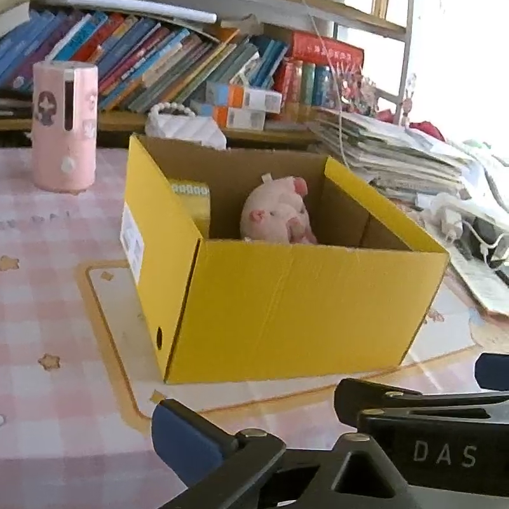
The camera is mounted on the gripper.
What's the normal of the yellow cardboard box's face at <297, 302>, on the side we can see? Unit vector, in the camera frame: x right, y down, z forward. x=0.38, y=0.52, z=-0.77
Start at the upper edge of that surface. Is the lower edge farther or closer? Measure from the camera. farther
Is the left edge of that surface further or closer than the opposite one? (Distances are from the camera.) closer
